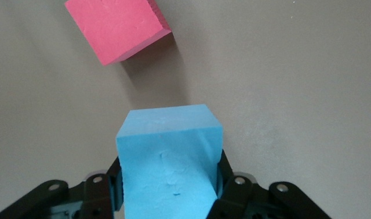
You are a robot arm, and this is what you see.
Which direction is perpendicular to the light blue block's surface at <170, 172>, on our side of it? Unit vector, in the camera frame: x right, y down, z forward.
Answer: [0.12, 0.24, -0.96]
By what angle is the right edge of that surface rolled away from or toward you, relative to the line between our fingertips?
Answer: Away by 7°
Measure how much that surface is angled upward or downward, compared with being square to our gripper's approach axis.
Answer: Down by 2°
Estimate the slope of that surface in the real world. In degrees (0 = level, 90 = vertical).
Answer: 11°
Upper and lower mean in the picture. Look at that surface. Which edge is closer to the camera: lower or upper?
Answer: Upper
